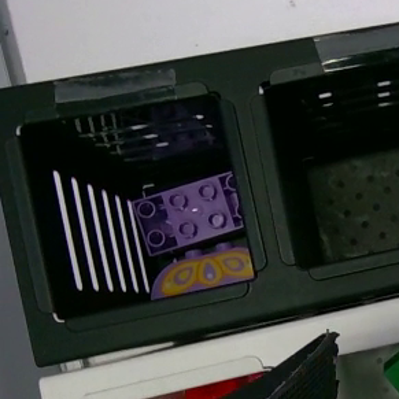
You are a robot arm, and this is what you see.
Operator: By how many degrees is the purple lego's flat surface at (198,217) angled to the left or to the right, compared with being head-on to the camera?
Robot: 18 degrees left
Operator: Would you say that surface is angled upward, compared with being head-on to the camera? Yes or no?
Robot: yes
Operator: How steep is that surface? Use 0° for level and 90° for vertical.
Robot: 0 degrees
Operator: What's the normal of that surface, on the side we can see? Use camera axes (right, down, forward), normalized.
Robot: [-0.31, -0.18, -0.93]
